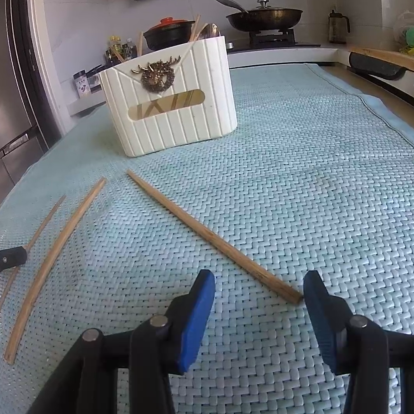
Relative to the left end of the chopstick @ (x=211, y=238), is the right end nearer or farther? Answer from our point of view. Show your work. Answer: Ends: right (x=300, y=300); left (x=127, y=170)
Axis, left to right (right, down, forward): x=0.61, y=0.40, z=-0.68
Result: Nearer.
